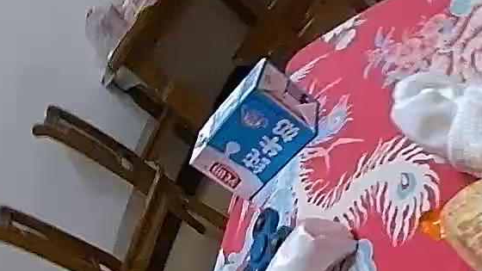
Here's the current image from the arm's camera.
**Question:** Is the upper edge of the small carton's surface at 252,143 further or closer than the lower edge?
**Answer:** closer

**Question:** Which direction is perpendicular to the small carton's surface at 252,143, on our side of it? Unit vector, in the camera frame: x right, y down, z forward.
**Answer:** x=-0.20, y=0.66, z=-0.72

